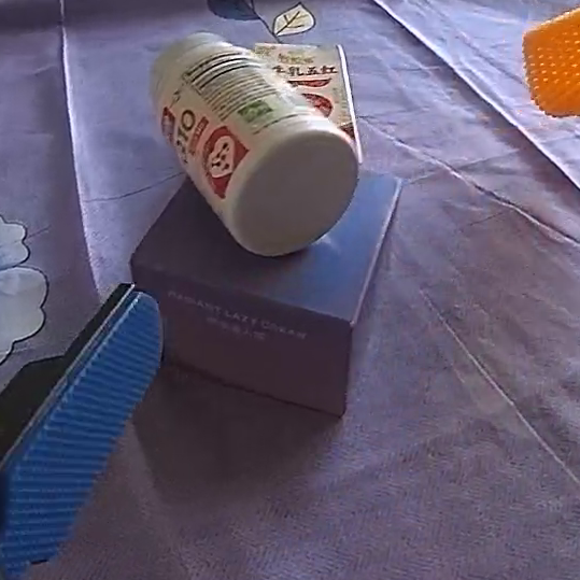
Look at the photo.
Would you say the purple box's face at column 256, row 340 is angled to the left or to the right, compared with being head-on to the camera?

left

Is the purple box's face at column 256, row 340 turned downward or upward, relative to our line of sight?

down

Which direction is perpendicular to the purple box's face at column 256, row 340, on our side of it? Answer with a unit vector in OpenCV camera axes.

x=-0.33, y=0.67, z=-0.67

